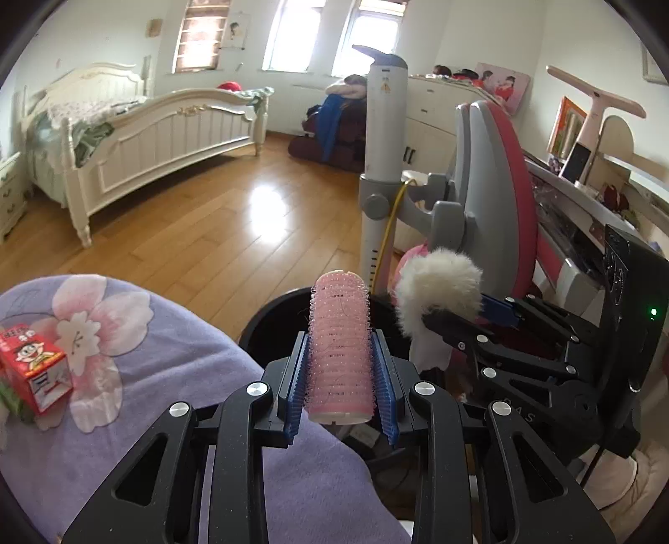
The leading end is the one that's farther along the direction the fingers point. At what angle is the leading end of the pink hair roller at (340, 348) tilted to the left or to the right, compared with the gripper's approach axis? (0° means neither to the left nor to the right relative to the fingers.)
Left by 2°.
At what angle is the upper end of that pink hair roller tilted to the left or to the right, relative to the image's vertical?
Left by 3°.
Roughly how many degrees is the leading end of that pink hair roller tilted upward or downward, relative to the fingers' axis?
Up by 34°.
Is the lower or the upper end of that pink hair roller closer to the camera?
Lower.
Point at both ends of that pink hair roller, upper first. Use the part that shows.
(336, 270) and (344, 424)
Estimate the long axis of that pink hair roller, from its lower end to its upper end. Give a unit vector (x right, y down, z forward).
(-0.03, -0.74, 0.67)
